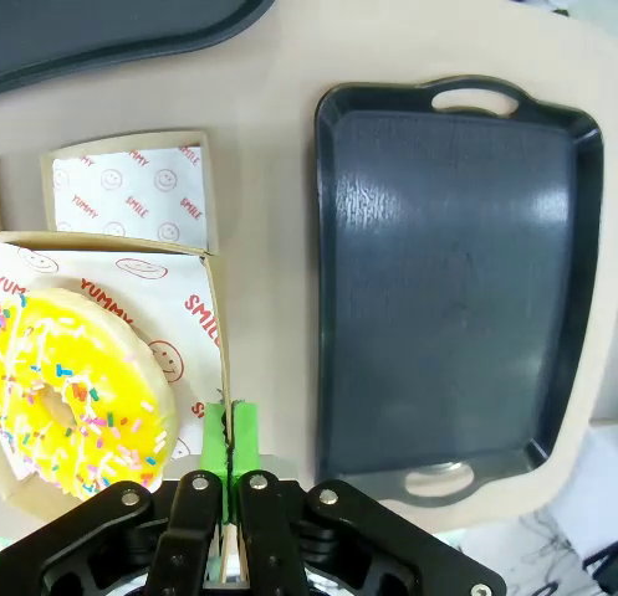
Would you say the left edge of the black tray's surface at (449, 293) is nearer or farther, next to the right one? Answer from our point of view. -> nearer
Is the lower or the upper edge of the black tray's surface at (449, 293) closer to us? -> upper
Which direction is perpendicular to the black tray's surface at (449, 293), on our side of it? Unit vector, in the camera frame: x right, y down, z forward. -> x=0.14, y=0.31, z=-0.94
